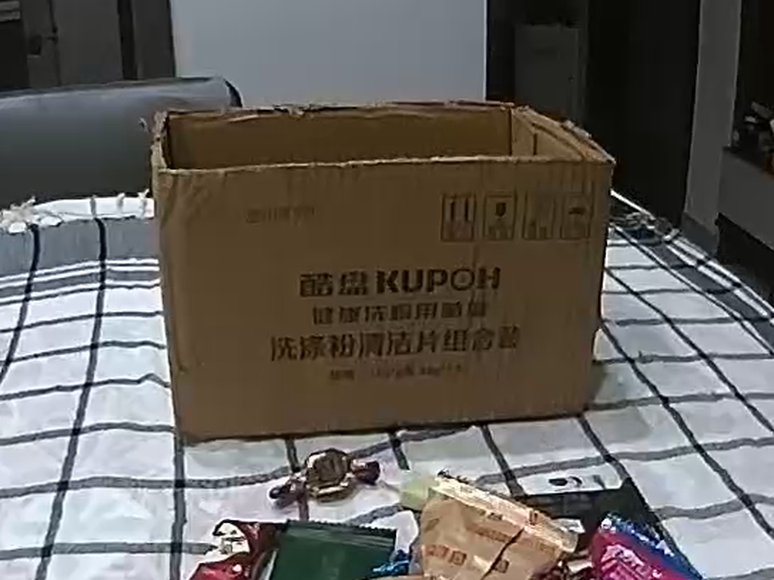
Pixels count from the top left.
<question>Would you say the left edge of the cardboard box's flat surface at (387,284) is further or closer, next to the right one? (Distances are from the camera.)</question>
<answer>closer</answer>
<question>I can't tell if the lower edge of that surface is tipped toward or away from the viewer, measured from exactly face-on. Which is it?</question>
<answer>away</answer>
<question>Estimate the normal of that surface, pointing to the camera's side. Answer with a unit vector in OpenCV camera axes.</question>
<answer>(0.20, 0.40, -0.89)</answer>
